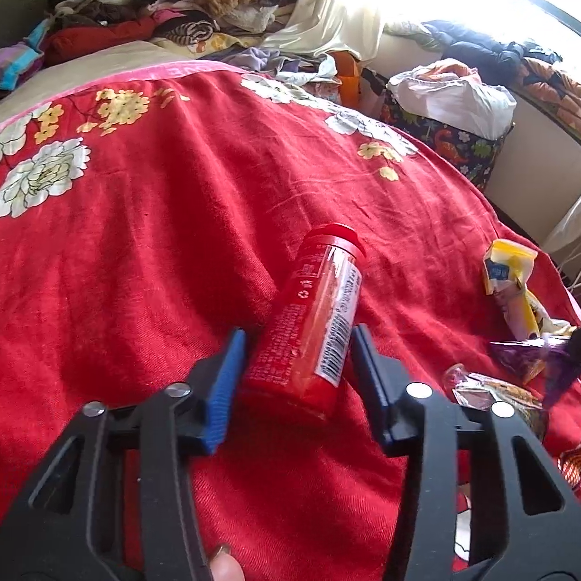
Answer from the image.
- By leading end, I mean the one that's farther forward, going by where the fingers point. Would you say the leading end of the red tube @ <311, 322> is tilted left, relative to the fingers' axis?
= no
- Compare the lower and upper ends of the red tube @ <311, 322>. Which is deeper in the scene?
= the upper end
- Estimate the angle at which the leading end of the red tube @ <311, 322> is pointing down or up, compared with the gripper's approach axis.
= 30 deg up
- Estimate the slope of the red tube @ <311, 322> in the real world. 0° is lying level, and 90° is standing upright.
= 1 deg
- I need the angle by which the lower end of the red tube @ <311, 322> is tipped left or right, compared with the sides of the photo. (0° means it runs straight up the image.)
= 16 deg left
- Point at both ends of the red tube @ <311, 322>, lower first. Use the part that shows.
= <281, 421> and <337, 223>
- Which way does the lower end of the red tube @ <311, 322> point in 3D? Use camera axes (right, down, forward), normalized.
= (-0.27, 0.74, -0.62)
